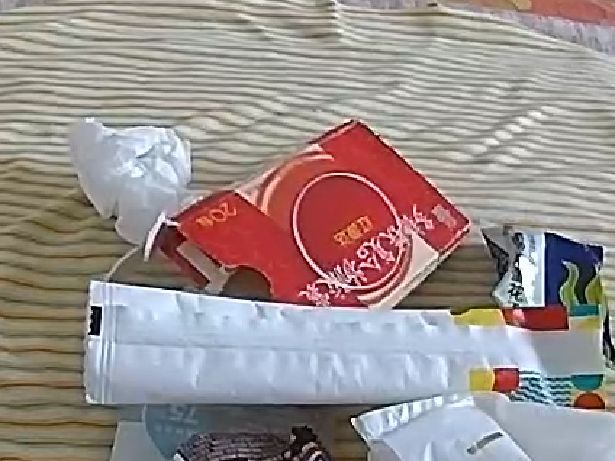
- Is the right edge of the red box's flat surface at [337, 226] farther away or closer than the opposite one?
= farther away
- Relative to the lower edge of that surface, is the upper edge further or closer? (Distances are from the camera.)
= further
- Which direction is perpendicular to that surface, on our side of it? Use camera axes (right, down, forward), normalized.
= x=0.42, y=-0.66, z=-0.62
